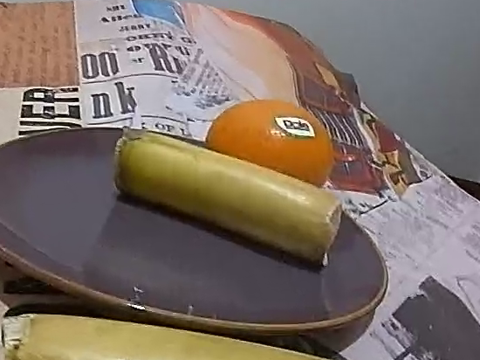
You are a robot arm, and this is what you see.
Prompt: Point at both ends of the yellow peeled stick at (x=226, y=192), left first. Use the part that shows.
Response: (x=114, y=154) and (x=334, y=238)

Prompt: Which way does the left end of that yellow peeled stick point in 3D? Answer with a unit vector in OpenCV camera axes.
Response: [-0.92, -0.36, 0.17]

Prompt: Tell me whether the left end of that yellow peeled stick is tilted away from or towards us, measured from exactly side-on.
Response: Away.

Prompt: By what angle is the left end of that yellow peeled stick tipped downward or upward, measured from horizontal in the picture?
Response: 21 degrees up.

